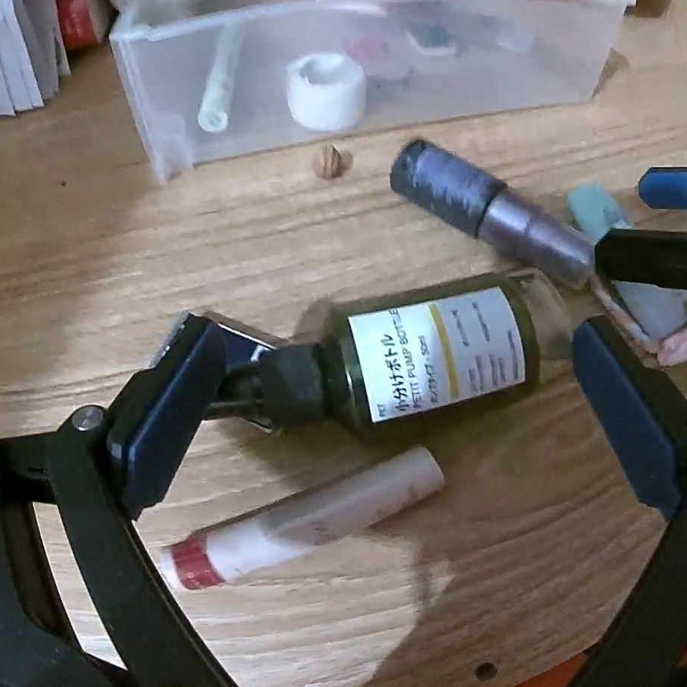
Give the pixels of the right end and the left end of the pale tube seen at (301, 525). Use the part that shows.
(434, 460) and (161, 572)

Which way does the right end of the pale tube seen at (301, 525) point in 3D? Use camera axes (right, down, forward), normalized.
x=0.90, y=-0.43, z=0.13

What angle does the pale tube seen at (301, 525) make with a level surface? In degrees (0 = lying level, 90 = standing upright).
2 degrees.

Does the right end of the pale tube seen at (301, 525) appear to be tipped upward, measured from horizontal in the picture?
Yep.

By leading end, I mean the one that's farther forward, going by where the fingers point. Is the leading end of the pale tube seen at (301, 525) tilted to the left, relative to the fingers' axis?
Nope.

